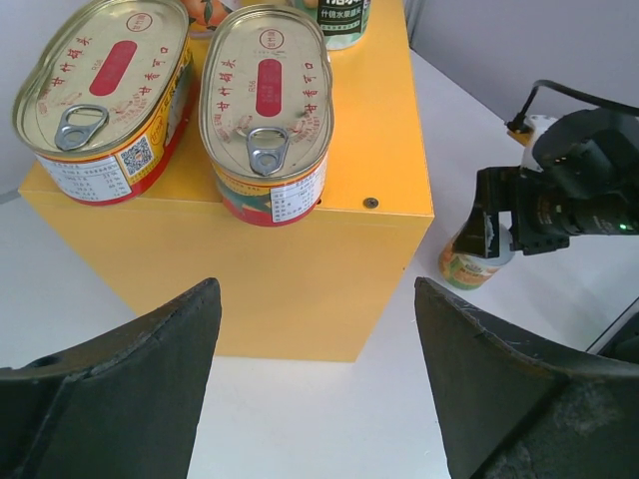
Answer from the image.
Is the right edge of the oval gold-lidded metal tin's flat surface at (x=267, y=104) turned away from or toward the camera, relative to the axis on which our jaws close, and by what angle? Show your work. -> Normal (right, down, forward): (0.06, -0.52, -0.85)
Line between the fingertips: (1.00, -0.01, -0.01)
Result: Away by 4 degrees
